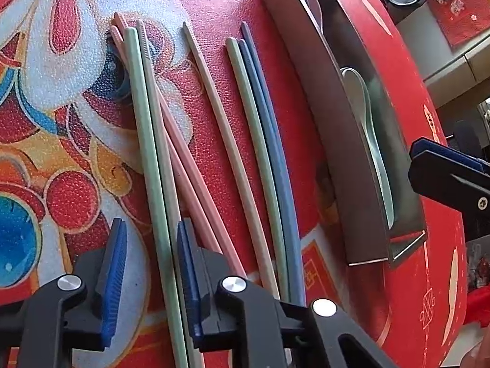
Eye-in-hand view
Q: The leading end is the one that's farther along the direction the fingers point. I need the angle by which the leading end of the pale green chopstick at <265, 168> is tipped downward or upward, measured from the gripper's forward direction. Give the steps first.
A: Ends: upper <229, 37>; lower <285, 301>
Axis, lower to upper (right, down, forward): x=-0.19, y=-0.97, z=0.16
Fingers: x=-0.30, y=-0.37, z=0.88
Result: 56° up
